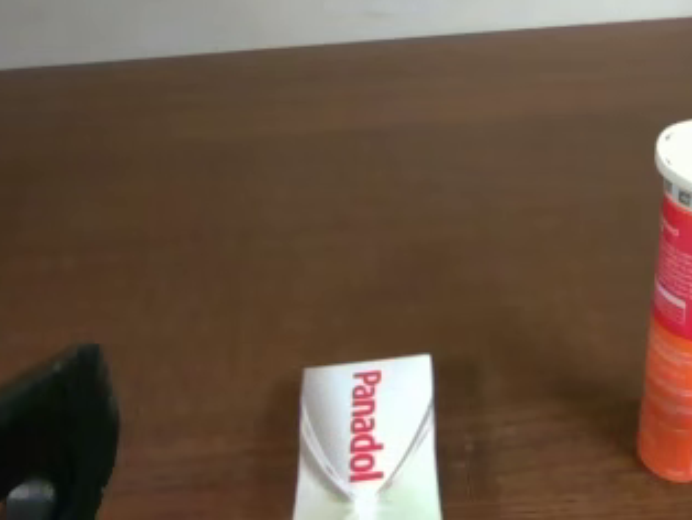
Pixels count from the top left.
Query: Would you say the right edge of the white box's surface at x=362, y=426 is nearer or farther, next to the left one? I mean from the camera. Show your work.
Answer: Normal (right, down, forward): [-0.14, -0.77, -0.62]
Result: nearer
